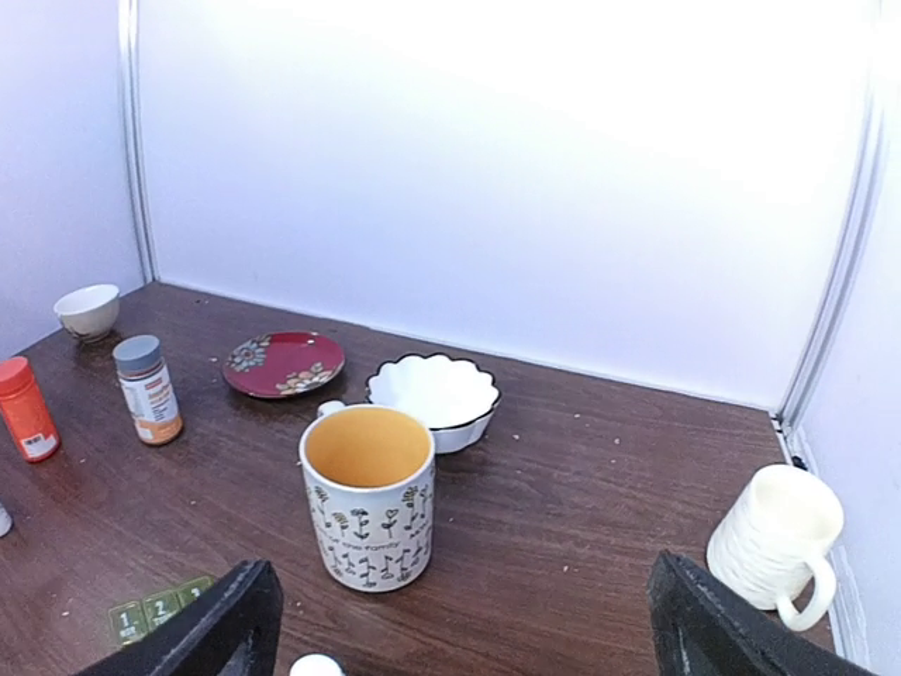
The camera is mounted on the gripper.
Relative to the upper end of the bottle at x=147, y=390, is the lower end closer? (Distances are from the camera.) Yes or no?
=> no
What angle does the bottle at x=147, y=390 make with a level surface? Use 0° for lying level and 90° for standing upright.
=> 88 degrees
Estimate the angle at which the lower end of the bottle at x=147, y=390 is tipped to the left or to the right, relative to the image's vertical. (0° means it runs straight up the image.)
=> 18 degrees right
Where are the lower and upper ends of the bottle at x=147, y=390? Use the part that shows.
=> x=165, y=443 and x=132, y=337
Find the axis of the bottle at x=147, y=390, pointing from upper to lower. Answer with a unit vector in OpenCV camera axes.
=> [-0.02, 0.89, 0.45]
